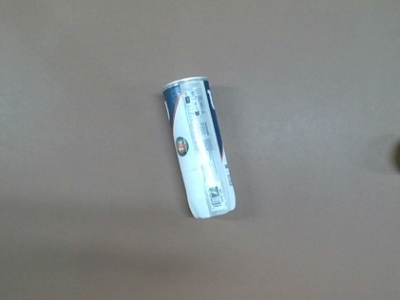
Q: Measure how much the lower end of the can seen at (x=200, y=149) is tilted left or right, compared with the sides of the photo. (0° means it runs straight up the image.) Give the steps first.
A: Ends: lower (x=216, y=215); upper (x=183, y=79)
Result: Right by 13 degrees
